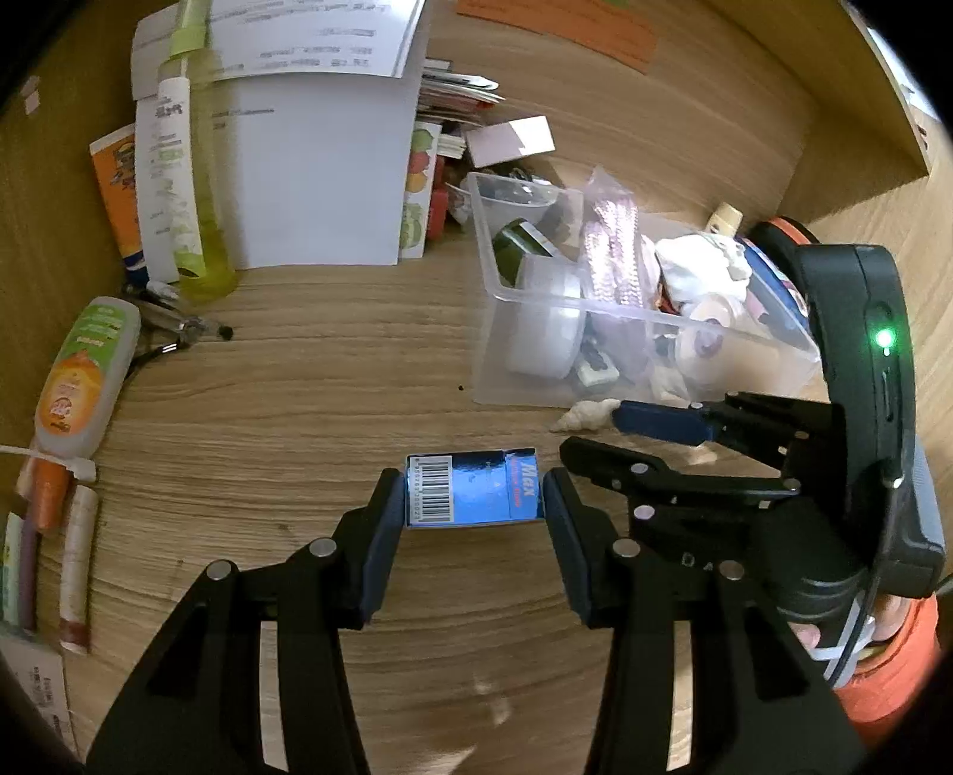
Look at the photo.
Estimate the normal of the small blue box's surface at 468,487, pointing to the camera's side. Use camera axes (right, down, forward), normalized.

[0.00, -0.51, -0.86]

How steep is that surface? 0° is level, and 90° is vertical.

15 degrees

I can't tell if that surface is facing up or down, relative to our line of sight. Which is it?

Up

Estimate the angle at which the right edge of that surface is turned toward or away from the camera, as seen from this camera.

1 degree toward

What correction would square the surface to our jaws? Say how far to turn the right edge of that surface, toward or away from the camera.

Turn it 1 degree away from the camera

